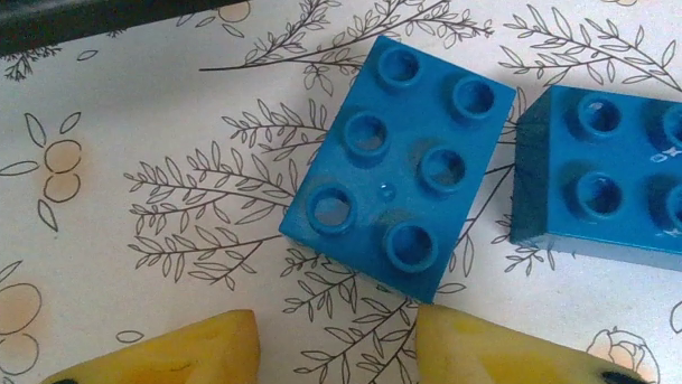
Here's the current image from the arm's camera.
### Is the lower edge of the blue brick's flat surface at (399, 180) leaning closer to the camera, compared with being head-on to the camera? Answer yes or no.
yes

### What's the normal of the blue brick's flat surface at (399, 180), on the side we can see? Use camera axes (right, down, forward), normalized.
(0.01, -0.23, -0.97)

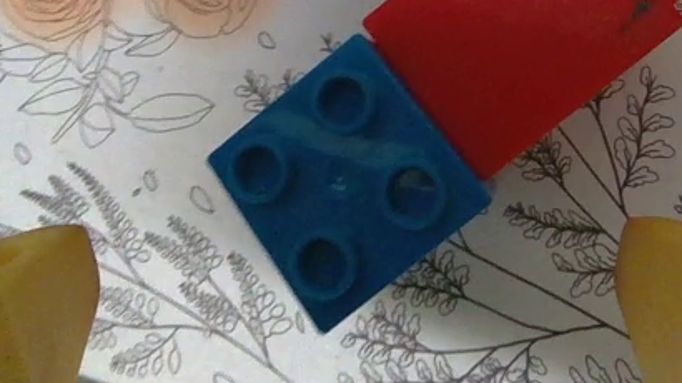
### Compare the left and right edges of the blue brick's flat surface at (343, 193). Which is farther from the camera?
the left edge

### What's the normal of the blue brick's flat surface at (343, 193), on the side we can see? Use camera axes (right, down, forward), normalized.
(-0.26, 0.07, -0.96)

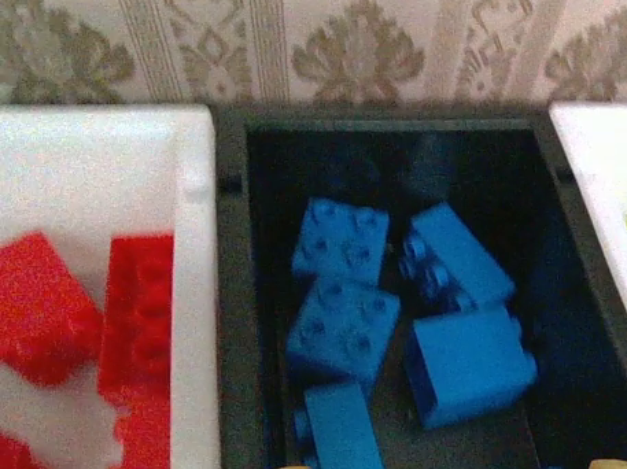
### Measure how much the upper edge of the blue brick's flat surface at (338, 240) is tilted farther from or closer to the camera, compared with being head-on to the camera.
farther from the camera by 33 degrees

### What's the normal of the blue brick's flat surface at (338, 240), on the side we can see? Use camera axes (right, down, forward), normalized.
(0.09, -0.55, -0.83)

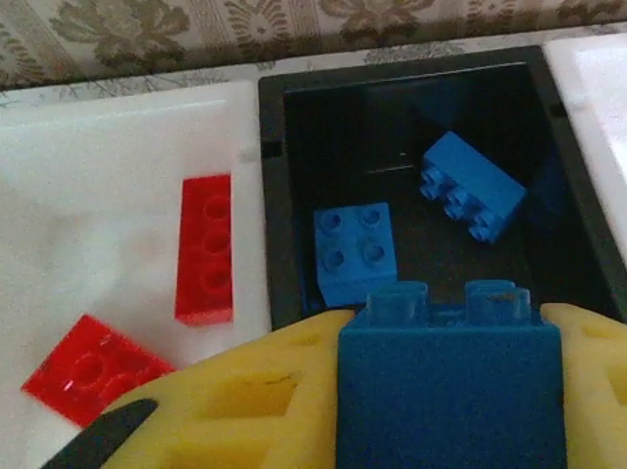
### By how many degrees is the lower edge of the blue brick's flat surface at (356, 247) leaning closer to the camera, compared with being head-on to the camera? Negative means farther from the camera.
20

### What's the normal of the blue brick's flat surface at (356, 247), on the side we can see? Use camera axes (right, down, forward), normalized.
(-0.10, -0.36, -0.93)

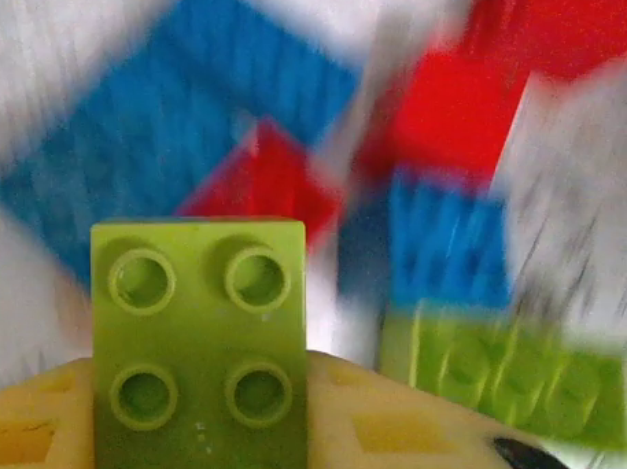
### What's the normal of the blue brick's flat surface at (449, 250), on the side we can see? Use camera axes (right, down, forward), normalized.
(0.31, -0.17, -0.94)

